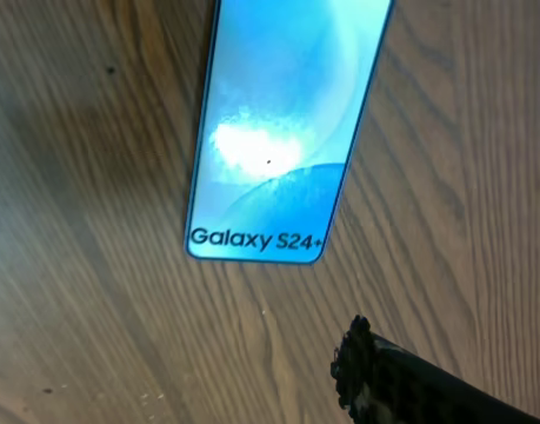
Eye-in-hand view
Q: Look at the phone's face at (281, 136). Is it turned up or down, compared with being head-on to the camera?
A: Down.
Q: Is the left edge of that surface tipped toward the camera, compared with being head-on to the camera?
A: Yes.
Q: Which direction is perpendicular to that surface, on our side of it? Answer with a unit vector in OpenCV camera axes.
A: (0.29, 0.37, -0.88)
